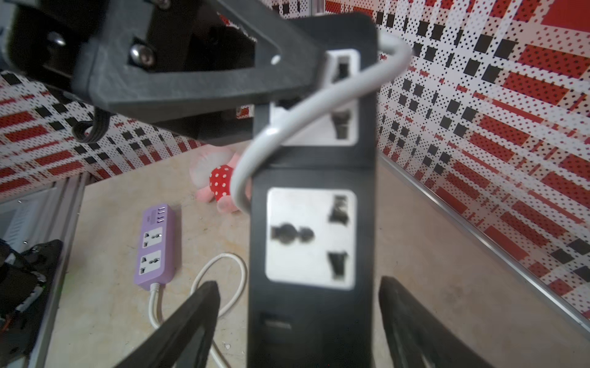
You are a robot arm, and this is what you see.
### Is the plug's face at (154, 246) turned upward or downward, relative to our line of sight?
up

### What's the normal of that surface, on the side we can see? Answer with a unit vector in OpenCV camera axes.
(-0.06, -0.67, -0.74)

